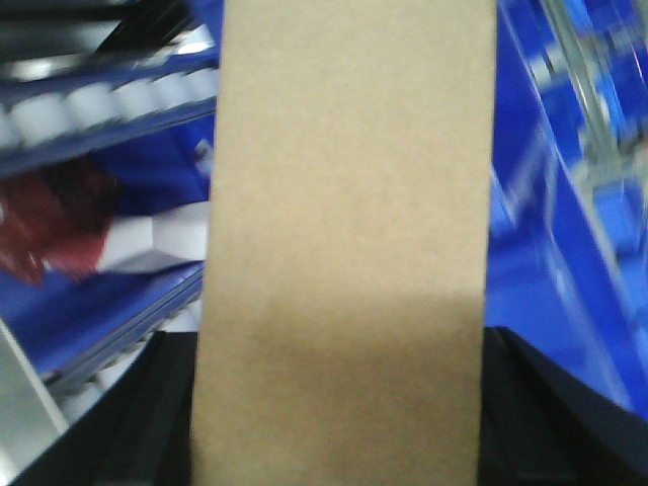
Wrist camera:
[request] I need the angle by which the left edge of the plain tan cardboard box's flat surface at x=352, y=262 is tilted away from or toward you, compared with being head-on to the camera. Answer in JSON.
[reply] {"direction": "away", "degrees": 2}
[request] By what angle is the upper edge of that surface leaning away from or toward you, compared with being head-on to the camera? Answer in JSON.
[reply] {"direction": "away", "degrees": 2}
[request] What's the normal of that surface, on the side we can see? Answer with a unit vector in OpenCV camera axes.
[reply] x=-0.09, y=-0.07, z=-0.99
